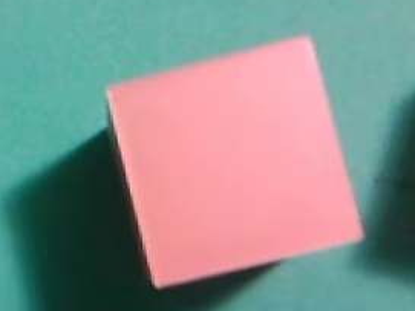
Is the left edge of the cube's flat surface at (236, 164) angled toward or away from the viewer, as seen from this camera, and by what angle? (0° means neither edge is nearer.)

8 deg toward

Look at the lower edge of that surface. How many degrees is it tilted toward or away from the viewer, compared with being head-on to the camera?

6 deg toward

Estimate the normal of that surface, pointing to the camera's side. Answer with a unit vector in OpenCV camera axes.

[0.10, -0.12, -0.99]

